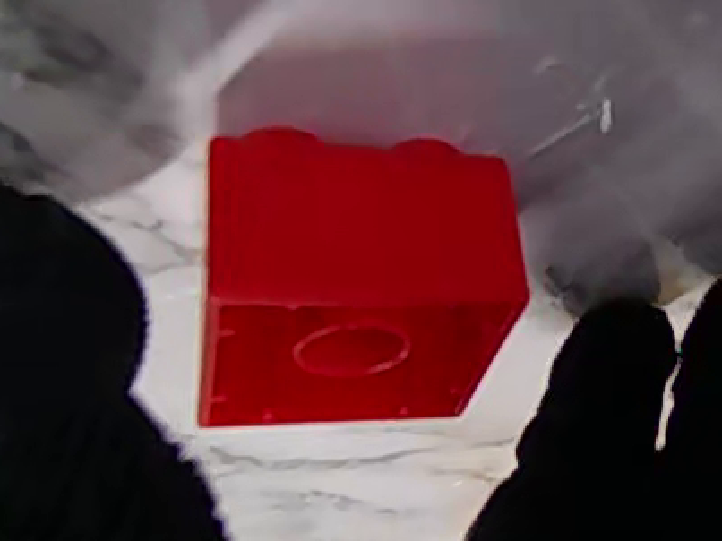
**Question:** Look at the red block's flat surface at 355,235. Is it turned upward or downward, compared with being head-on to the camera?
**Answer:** Up.

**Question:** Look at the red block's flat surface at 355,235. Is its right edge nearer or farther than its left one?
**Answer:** Farther.

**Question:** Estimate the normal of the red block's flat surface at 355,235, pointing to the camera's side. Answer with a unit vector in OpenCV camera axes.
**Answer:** [0.15, -0.55, -0.82]

